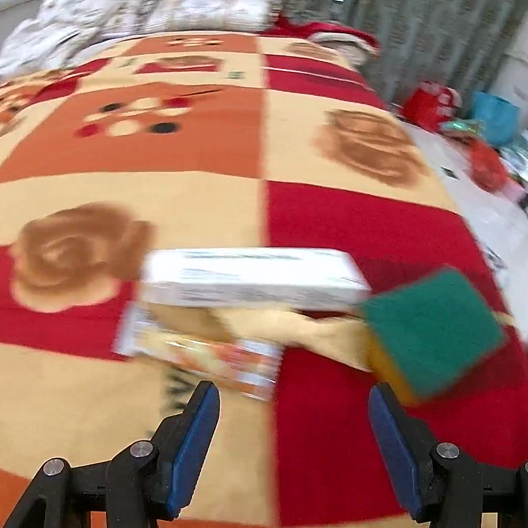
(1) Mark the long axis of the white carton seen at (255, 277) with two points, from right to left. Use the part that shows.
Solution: (370, 280) and (141, 278)
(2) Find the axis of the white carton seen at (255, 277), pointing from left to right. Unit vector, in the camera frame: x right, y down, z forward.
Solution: x=0.98, y=0.02, z=0.18
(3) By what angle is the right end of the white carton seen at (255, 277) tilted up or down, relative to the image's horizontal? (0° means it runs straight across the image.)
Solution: 0°
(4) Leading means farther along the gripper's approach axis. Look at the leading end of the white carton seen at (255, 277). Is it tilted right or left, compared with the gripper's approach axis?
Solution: Right
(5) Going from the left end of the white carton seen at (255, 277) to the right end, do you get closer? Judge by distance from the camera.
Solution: No
